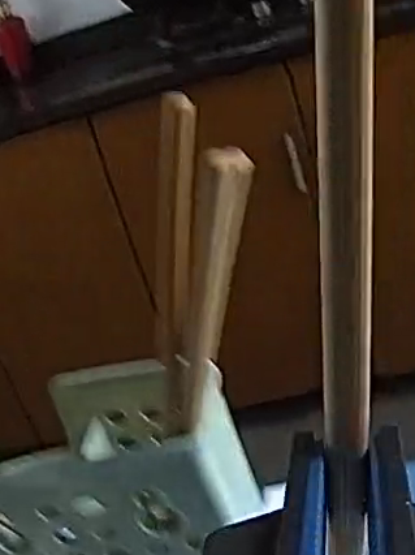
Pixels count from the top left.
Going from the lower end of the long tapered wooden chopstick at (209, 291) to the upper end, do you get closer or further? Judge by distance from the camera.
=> closer
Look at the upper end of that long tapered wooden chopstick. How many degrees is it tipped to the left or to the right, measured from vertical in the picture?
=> 9° right
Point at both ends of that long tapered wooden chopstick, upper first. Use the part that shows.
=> (233, 148) and (188, 435)
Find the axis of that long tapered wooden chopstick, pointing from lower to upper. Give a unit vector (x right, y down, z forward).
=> (0.12, -0.75, -0.65)
